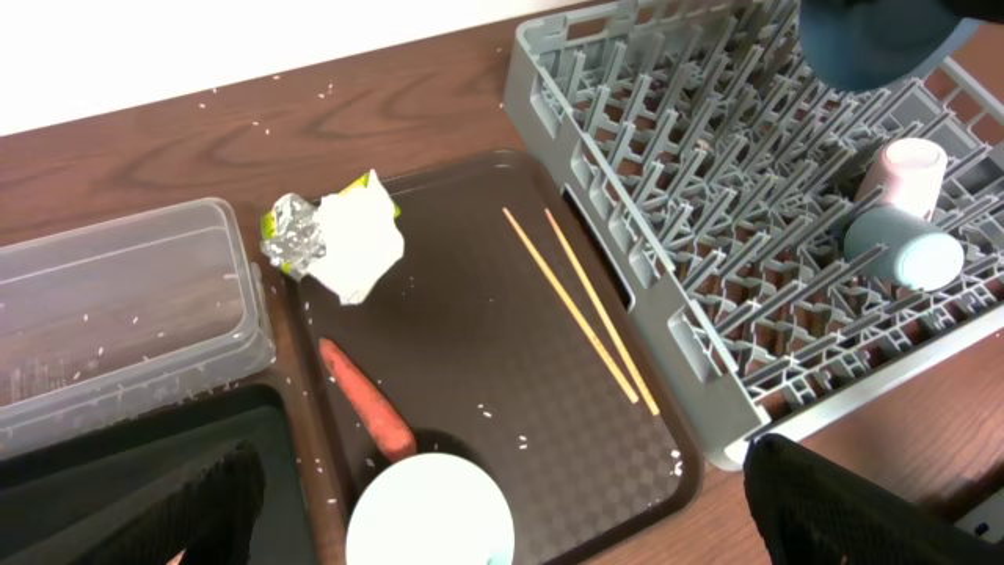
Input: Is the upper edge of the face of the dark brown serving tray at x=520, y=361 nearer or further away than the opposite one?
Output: Further away.
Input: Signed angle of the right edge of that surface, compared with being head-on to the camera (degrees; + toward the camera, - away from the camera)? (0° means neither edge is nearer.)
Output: -8
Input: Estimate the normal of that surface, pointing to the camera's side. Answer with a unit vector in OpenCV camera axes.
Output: x=0.09, y=-0.44, z=-0.89
